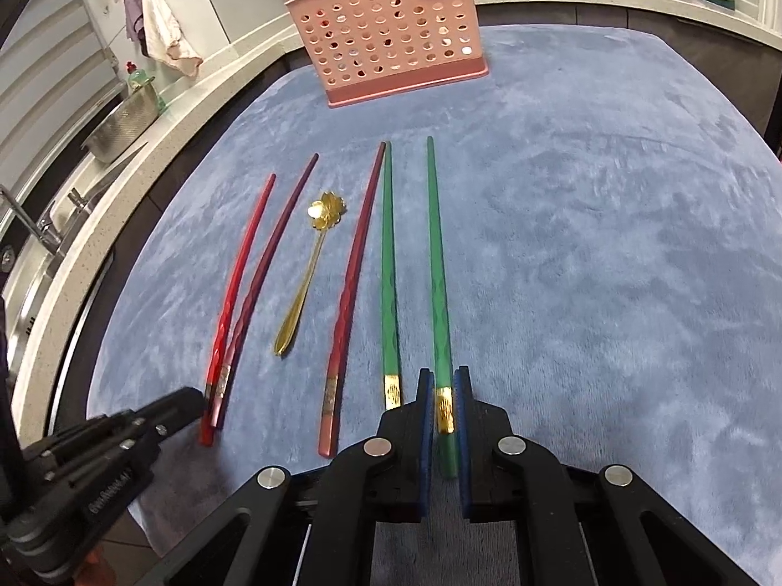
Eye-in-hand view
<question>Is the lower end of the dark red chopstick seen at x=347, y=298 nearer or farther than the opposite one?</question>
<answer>nearer</answer>
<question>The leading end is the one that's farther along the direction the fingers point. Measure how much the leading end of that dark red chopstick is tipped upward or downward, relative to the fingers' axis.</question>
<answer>42° upward</answer>
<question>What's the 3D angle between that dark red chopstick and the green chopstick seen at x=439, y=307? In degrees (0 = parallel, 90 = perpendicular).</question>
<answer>4°</answer>
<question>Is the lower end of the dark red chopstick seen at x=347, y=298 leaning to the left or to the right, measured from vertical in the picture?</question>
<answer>to the left</answer>
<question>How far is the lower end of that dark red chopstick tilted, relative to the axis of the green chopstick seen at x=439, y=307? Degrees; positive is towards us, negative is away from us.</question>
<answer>-1</answer>
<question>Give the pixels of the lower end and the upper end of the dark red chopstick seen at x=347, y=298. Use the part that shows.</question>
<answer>x=326, y=457 and x=384, y=142</answer>
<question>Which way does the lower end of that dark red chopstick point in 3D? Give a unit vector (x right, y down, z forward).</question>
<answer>[-0.09, 0.83, -0.55]</answer>
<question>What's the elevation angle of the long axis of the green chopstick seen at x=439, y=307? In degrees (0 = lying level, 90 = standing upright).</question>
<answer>1°</answer>
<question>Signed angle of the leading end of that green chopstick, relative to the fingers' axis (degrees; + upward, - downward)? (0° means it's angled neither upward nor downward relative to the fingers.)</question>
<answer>42</answer>
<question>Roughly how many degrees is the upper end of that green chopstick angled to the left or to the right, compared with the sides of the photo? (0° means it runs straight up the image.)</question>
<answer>3° to the left</answer>
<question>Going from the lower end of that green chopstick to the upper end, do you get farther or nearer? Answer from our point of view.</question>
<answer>farther</answer>
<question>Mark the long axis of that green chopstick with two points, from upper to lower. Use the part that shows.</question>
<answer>x=430, y=136 and x=449, y=477</answer>
